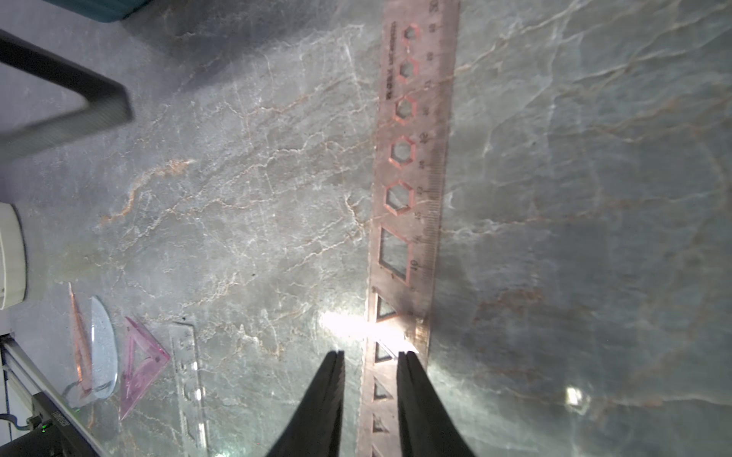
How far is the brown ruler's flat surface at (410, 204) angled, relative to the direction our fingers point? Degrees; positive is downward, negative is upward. -22
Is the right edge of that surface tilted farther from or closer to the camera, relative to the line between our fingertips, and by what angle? Closer by 25°.
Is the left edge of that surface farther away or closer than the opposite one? Farther away.
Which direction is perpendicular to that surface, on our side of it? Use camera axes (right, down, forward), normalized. [-0.44, 0.08, -0.90]
